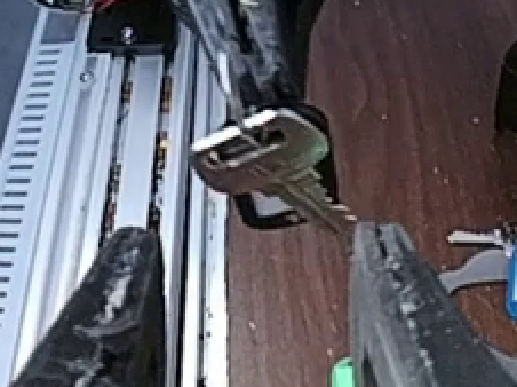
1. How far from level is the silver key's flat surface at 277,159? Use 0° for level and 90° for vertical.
66 degrees
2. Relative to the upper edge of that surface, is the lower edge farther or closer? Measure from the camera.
Farther
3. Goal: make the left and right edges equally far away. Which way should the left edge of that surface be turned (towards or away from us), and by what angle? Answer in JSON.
{"turn": "away", "degrees": 14}
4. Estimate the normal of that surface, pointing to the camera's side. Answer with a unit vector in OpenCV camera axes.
[0.18, 0.52, -0.84]
